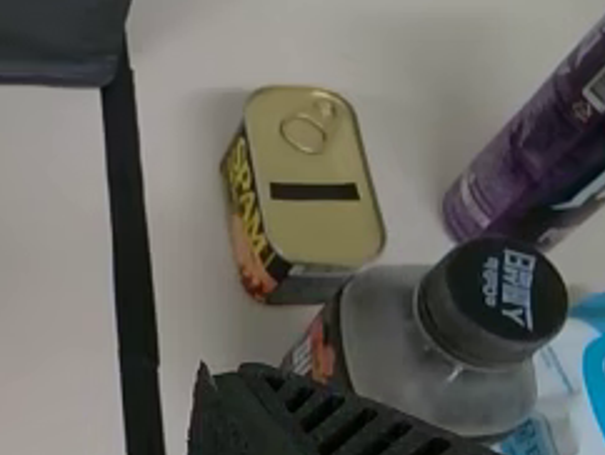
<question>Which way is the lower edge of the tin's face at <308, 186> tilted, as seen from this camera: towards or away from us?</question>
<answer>towards us</answer>
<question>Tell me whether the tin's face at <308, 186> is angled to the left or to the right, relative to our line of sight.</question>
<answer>to the right</answer>
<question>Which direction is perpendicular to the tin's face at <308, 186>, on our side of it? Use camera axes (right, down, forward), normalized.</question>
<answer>[0.35, -0.51, -0.79]</answer>
